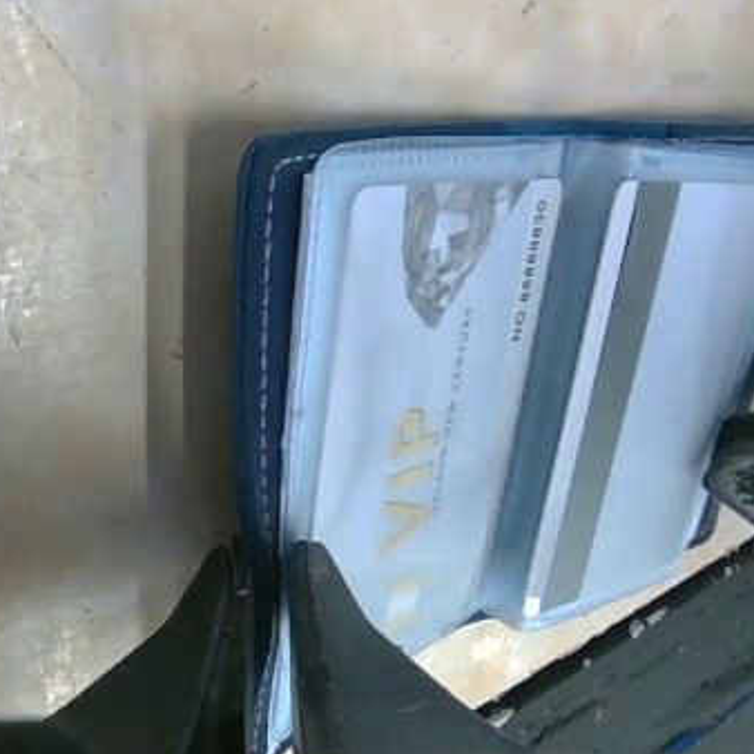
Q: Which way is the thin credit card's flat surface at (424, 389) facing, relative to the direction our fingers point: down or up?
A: Up
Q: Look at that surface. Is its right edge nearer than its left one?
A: No
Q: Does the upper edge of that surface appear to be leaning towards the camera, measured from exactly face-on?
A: Yes
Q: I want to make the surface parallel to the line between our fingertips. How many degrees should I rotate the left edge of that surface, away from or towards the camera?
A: Turn it away from the camera by 39°
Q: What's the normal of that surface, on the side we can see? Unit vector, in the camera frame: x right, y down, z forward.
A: [0.71, 0.32, -0.63]
